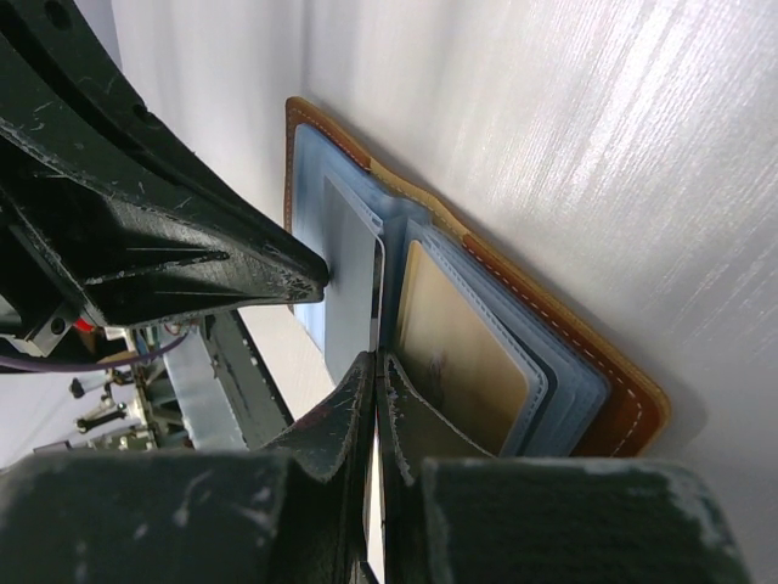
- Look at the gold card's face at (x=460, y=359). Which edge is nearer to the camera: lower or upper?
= Upper.
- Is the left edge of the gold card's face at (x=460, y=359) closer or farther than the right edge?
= Farther.
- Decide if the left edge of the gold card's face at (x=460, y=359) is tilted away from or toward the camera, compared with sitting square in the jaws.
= Away.
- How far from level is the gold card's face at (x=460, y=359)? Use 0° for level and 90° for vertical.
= 4°.
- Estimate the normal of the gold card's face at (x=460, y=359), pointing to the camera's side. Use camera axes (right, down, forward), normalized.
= (-0.87, 0.20, -0.45)
